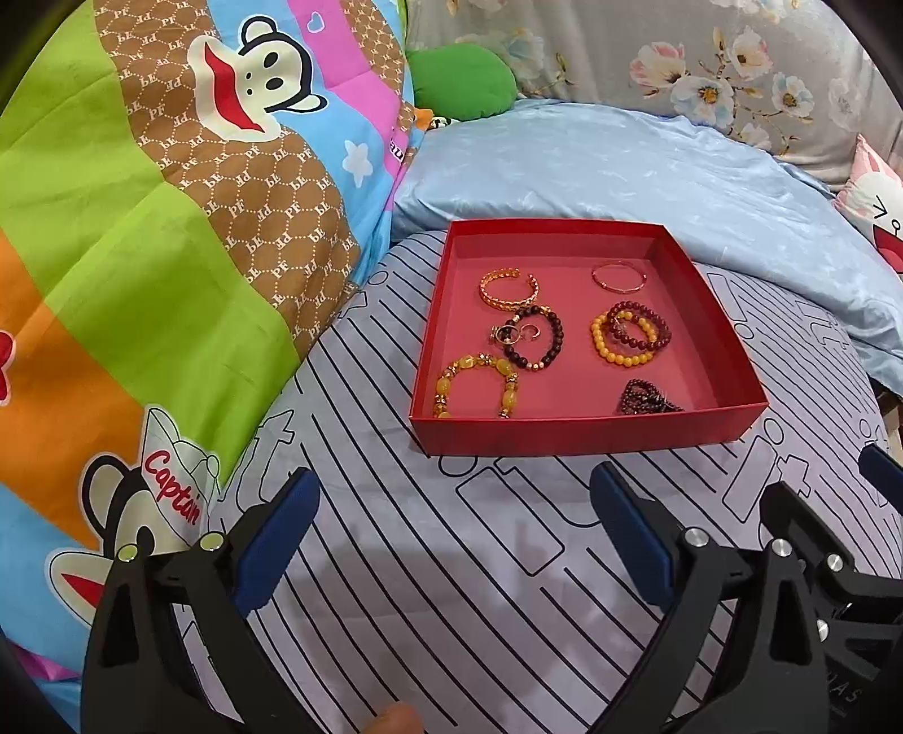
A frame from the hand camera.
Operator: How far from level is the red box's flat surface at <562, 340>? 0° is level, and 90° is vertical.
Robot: 1°
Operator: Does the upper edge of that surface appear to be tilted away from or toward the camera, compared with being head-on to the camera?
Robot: away
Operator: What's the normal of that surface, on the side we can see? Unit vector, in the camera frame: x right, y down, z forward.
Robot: (-0.13, -0.63, -0.76)
